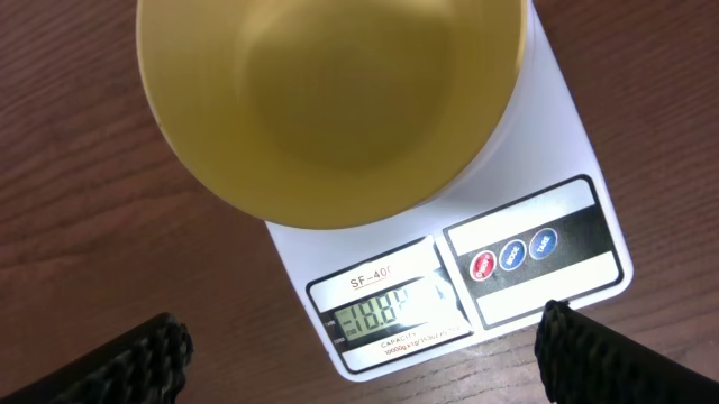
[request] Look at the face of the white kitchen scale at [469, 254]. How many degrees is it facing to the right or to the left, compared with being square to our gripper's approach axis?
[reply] left by 5°
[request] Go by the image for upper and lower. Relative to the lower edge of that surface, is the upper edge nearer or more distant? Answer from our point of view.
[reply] nearer
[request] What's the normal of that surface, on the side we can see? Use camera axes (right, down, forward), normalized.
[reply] (-0.10, 0.18, -0.98)
